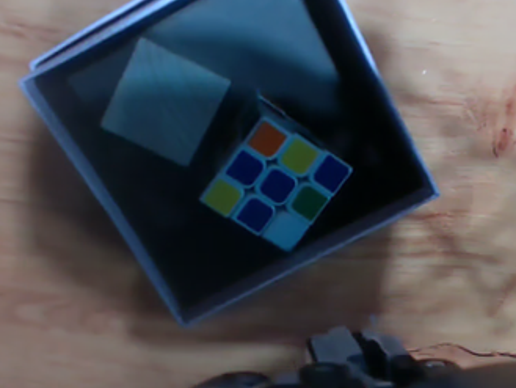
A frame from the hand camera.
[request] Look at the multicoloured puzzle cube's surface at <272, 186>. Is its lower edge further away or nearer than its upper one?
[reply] Further away
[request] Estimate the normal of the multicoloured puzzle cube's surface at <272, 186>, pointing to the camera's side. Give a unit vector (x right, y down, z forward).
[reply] (0.10, 0.31, -0.94)
